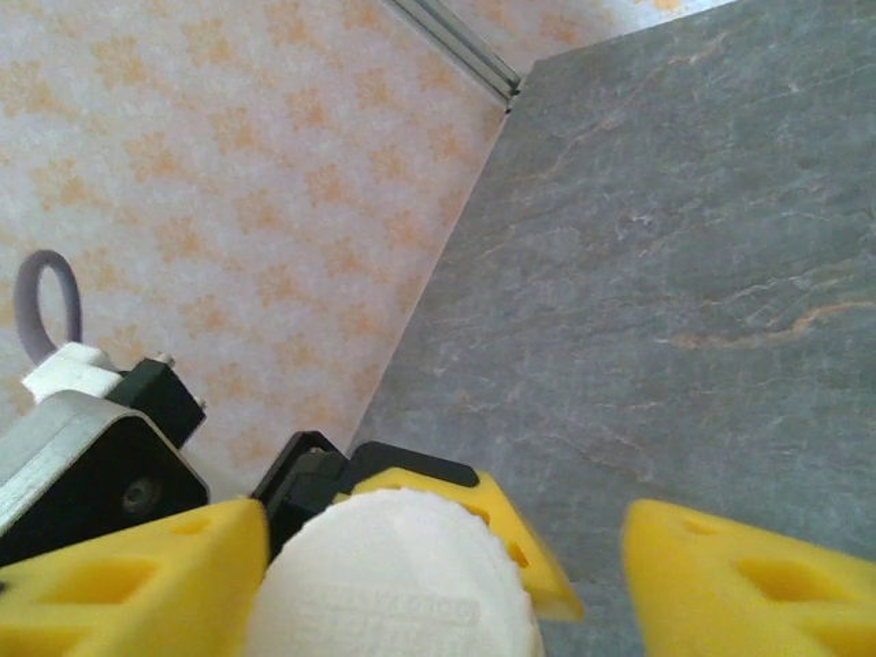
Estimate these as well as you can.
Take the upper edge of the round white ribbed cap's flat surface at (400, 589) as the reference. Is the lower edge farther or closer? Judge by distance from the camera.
closer
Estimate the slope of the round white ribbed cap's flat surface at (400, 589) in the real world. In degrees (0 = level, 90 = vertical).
43 degrees
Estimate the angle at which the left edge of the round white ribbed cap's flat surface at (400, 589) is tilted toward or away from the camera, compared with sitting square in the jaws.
away by 6 degrees
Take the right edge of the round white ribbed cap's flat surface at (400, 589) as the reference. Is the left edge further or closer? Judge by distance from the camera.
further
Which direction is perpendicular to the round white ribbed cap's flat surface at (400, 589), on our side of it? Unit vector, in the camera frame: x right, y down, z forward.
[-0.11, -0.62, -0.78]
